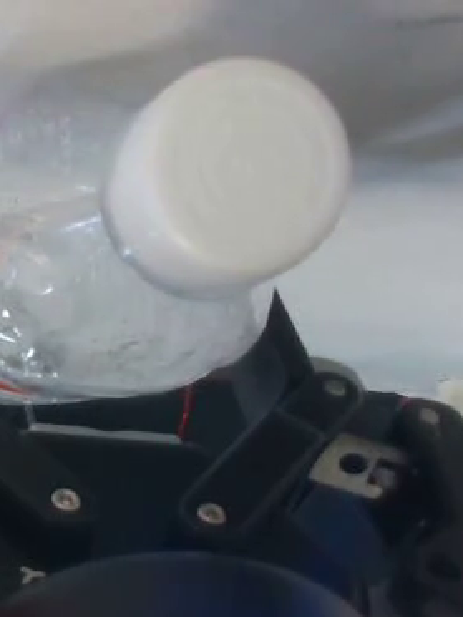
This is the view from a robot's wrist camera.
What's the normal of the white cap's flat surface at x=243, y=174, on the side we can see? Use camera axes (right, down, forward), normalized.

[0.27, 0.03, -0.96]

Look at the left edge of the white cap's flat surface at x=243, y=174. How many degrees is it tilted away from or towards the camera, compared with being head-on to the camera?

16 degrees towards.

